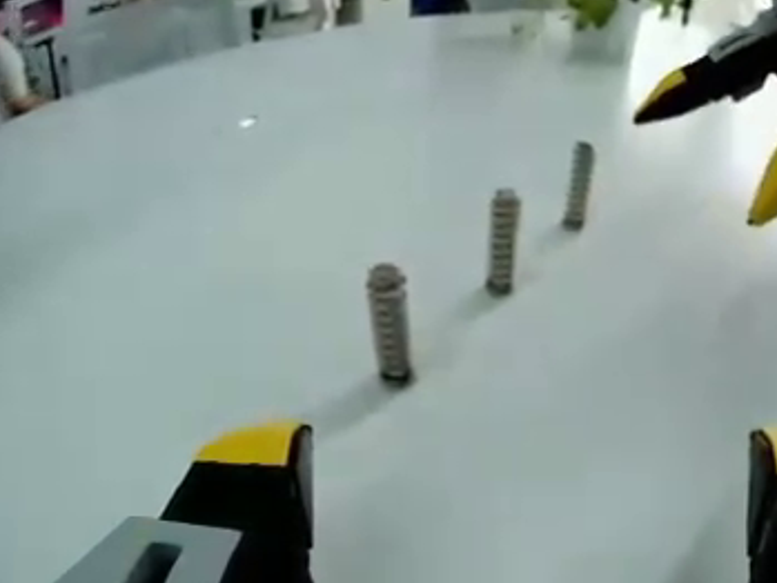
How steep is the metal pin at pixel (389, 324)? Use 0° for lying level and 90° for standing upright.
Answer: 88 degrees
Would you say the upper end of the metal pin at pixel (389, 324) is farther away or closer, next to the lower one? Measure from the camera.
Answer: Closer
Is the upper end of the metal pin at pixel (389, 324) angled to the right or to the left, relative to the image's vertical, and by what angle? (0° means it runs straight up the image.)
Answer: Left by 6 degrees
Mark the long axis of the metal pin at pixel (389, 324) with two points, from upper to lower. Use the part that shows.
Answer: (384, 263) and (397, 384)
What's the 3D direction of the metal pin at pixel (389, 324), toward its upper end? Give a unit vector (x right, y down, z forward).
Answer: [-0.06, -0.77, -0.64]
